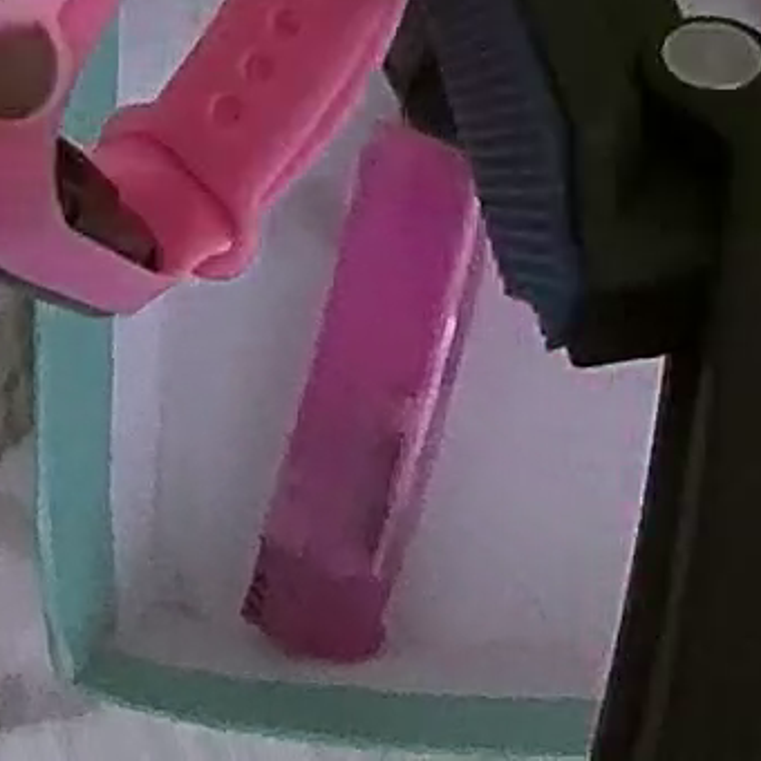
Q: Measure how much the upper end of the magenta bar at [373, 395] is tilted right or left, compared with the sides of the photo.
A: right by 13°
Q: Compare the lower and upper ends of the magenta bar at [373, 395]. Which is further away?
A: lower
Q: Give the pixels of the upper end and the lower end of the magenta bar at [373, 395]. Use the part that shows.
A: [431, 124] and [304, 659]
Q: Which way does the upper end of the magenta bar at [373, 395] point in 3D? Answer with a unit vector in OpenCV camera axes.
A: x=0.18, y=-0.95, z=-0.26
